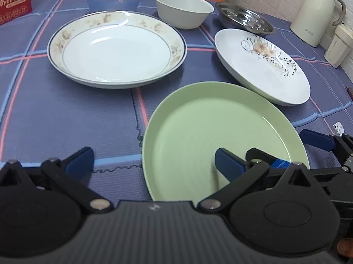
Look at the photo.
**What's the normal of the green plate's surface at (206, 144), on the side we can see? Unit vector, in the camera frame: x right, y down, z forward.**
x=0.23, y=-0.52, z=-0.82

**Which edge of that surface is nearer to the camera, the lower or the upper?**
the lower edge

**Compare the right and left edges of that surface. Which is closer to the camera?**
the left edge

